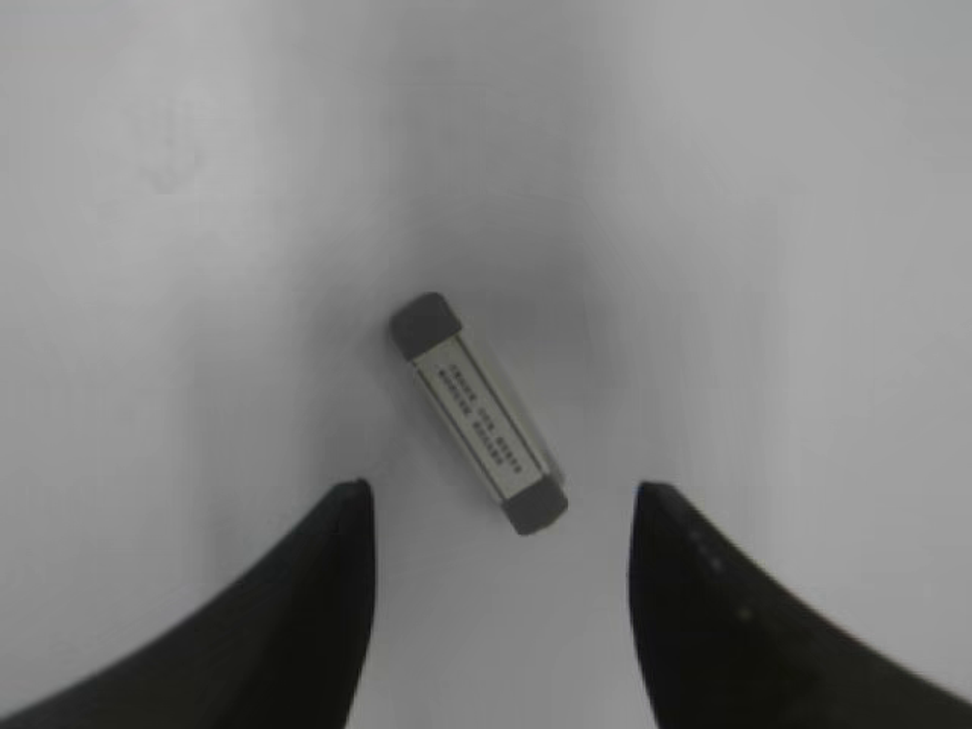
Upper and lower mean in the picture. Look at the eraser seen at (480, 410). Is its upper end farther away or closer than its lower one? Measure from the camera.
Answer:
Closer
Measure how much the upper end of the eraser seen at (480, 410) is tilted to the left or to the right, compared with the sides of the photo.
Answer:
31 degrees left
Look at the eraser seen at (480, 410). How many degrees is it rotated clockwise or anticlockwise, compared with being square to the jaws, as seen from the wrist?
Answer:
29 degrees anticlockwise
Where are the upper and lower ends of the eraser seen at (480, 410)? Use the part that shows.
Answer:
(413, 299) and (549, 524)
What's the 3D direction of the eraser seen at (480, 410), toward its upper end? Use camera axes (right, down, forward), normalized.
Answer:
(-0.48, -0.82, -0.31)
